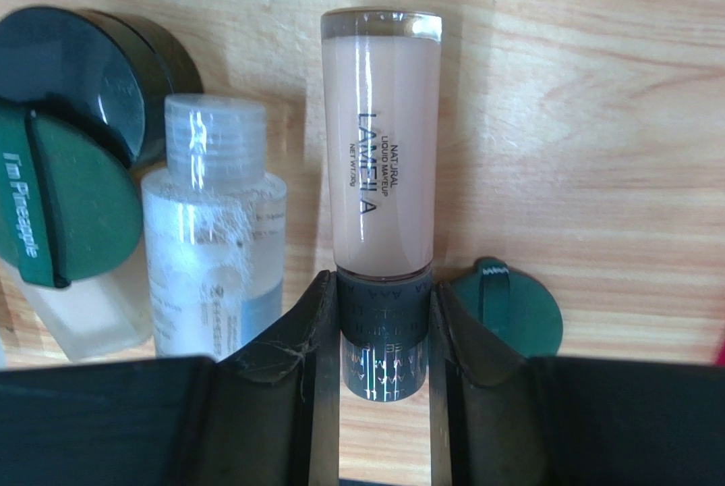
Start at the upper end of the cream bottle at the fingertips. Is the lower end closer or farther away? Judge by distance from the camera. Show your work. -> Ends: lower (384, 401); upper (382, 9)
Axis, upper to lower (right, down, forward): x=0.02, y=0.95, z=0.32
Result: farther away
